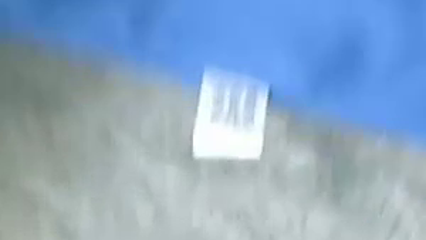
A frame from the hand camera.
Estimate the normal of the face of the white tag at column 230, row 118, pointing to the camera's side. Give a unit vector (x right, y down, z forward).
x=-0.41, y=0.37, z=-0.83

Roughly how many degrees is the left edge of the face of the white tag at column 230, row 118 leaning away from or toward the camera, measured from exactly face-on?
25 deg away

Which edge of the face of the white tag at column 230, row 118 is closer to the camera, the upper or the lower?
upper

